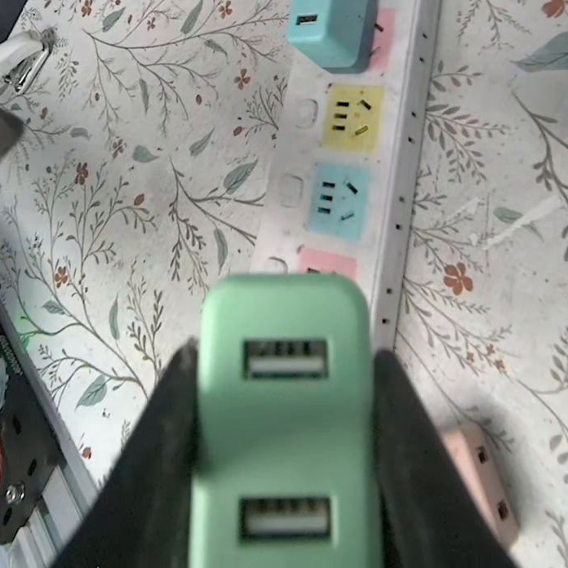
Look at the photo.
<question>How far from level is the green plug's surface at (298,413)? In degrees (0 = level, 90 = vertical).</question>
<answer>36°</answer>
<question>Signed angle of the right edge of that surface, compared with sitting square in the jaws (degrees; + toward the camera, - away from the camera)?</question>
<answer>0</answer>
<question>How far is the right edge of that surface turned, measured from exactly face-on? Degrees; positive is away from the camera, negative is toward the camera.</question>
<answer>2</answer>
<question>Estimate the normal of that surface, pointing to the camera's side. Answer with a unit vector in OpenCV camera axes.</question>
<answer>[0.01, 0.00, -1.00]</answer>
